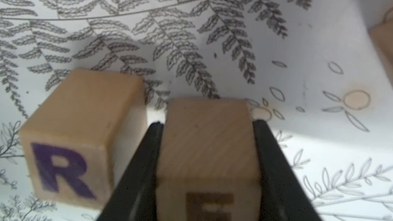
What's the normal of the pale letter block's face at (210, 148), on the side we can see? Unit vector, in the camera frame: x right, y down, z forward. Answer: x=0.01, y=-0.75, z=-0.66
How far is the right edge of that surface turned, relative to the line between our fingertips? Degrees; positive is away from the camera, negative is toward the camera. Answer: 1
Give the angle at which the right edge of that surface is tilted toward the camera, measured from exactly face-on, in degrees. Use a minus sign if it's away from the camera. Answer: -3
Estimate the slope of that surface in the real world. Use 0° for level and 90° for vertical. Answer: 87 degrees.
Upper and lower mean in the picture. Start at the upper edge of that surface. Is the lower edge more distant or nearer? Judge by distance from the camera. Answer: Nearer.
